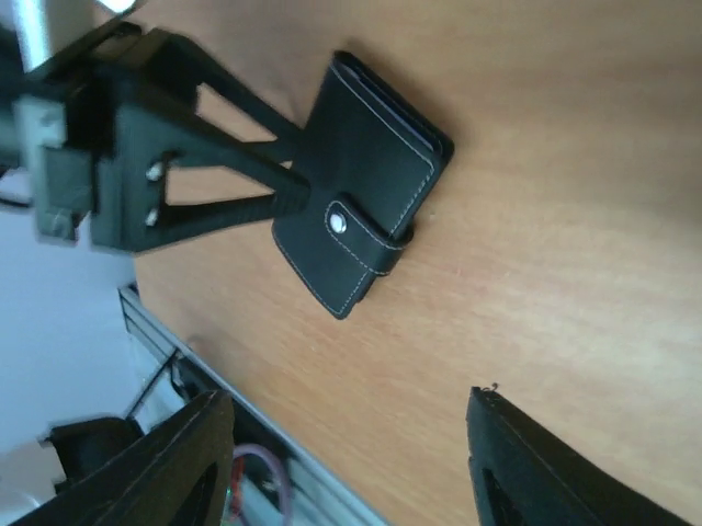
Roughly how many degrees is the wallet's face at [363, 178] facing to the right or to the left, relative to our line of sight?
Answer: 44° left
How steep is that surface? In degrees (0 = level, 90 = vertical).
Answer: 3°
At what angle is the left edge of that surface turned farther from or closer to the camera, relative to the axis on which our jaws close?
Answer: 46° farther
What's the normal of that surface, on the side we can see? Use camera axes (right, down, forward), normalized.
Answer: [-0.72, 0.21, -0.66]
